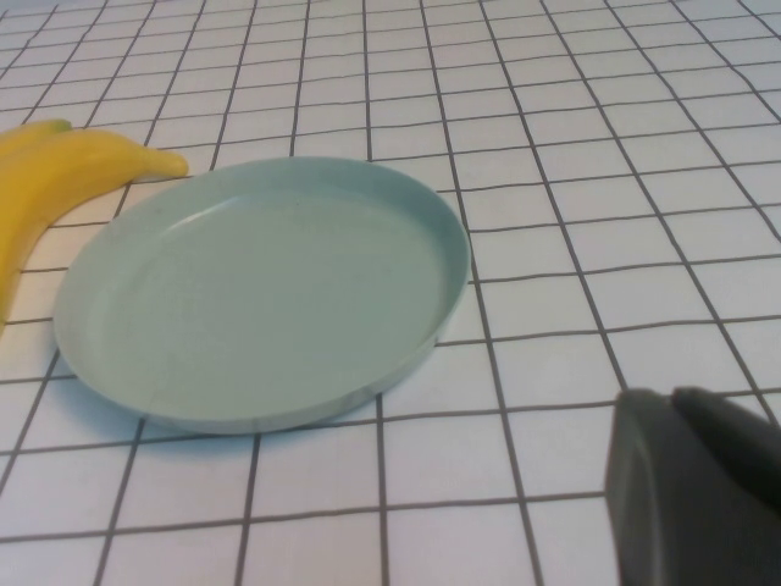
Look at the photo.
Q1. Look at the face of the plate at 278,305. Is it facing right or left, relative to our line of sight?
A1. left

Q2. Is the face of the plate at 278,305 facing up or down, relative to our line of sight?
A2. up

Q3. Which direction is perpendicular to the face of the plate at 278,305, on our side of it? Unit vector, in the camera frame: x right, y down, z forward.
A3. x=-0.08, y=-0.74, z=-0.66

